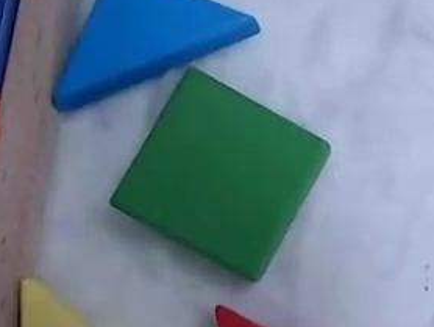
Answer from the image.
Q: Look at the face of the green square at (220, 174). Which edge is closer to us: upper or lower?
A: Lower.
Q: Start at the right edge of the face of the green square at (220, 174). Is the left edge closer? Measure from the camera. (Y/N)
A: N
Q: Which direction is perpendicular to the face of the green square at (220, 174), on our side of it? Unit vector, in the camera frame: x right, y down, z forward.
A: (-0.21, -0.22, -0.95)
